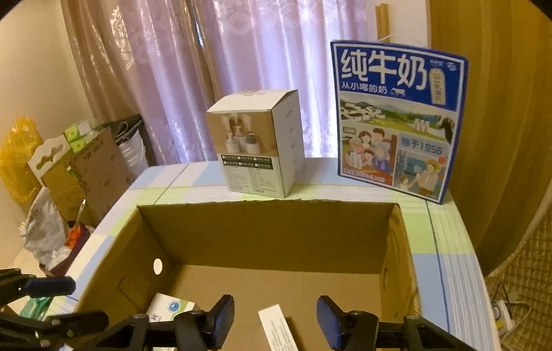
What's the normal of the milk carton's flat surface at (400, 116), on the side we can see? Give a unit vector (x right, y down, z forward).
[-0.54, 0.51, -0.66]
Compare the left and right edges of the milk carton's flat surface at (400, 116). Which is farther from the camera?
The left edge.
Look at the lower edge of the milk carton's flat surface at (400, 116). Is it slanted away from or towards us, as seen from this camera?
Away from us.
